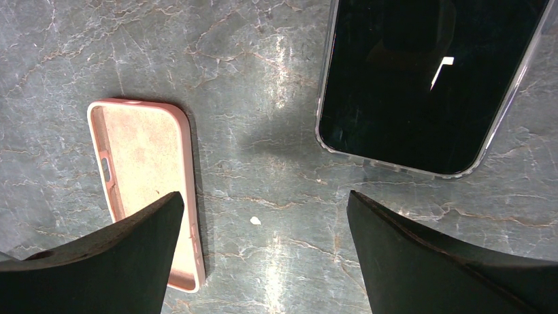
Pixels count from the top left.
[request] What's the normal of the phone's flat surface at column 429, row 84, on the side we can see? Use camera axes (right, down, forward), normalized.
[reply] (-0.34, 0.36, -0.87)
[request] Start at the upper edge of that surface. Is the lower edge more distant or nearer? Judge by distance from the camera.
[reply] More distant
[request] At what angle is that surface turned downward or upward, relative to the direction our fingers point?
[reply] 26° up
